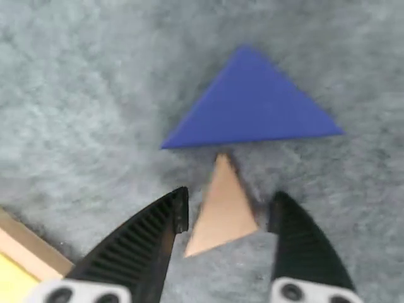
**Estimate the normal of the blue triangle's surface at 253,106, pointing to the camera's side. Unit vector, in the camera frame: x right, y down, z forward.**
[-0.15, 0.22, -0.96]

